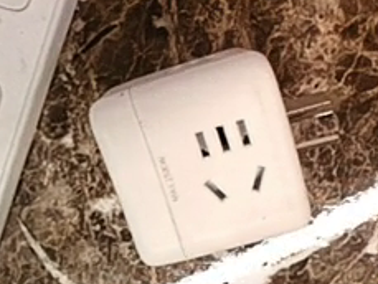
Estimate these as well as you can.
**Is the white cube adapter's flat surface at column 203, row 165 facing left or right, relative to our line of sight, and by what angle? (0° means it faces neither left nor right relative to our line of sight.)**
3 degrees right.

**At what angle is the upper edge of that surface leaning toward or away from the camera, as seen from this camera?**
13 degrees toward.

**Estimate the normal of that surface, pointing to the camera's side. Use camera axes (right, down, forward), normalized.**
(0.03, 0.18, -0.98)

